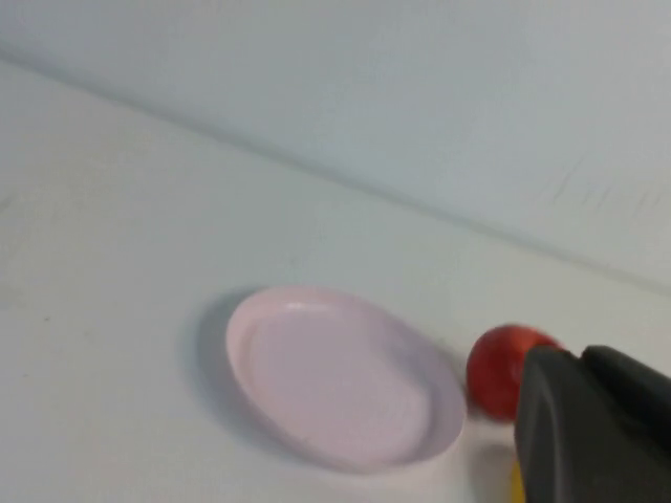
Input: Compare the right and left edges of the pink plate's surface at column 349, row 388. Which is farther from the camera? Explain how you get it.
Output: Normal (right, down, forward): [0.37, -0.80, -0.47]
Result: Right.
